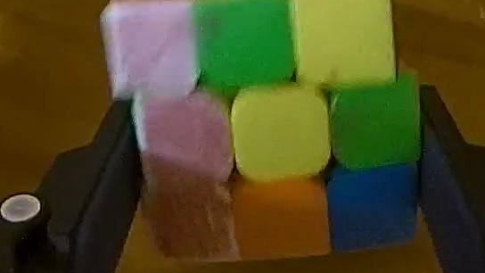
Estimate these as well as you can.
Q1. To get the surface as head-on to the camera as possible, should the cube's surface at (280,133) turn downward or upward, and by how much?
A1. turn it upward by 4 degrees

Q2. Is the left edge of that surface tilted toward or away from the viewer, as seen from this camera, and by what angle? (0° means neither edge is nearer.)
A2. 0 degrees

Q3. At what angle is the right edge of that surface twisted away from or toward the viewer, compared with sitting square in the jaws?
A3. 0 degrees

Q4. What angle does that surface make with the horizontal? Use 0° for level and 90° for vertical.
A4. 10 degrees

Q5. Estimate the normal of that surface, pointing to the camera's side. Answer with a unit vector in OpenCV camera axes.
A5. x=-0.07, y=0.08, z=-0.99

